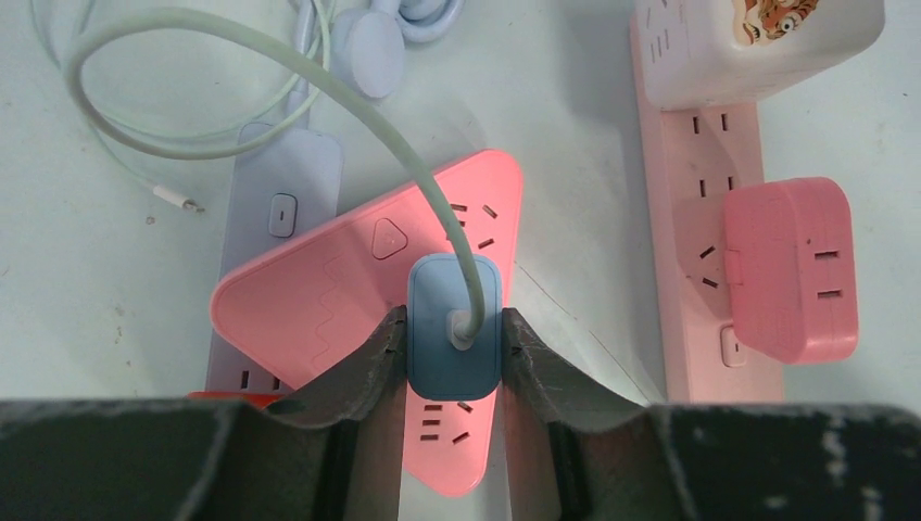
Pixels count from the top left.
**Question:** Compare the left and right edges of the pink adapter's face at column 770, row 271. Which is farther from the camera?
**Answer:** The left edge

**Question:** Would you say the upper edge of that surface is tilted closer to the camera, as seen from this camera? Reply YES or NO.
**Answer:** YES

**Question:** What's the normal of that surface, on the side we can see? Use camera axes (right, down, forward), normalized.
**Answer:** x=-0.99, y=0.10, z=0.12

